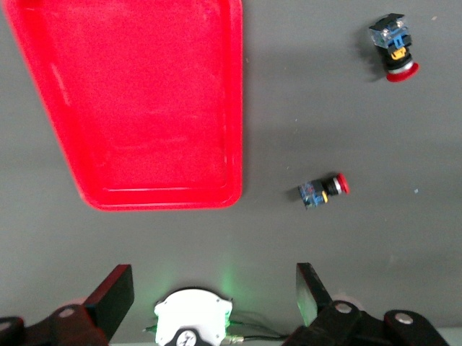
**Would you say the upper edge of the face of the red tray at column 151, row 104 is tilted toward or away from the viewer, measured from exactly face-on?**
Toward the viewer.

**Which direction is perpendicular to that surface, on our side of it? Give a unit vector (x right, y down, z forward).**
(0.01, 0.54, -0.84)

